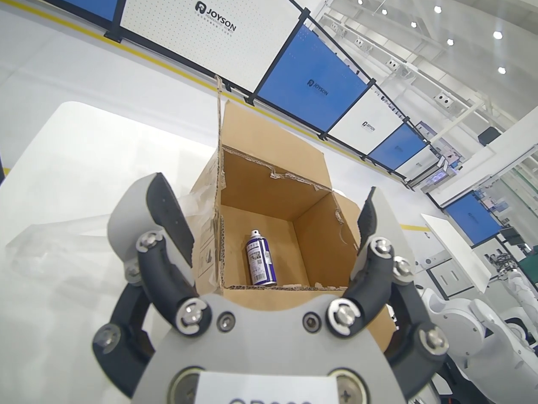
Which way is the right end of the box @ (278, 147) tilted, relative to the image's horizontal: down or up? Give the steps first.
Ends: right (336, 176); left (218, 118)
Result: down
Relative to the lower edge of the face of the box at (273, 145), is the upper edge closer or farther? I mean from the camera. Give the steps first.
Normal (right, down, forward): (0.60, -0.39, -0.70)
Result: farther
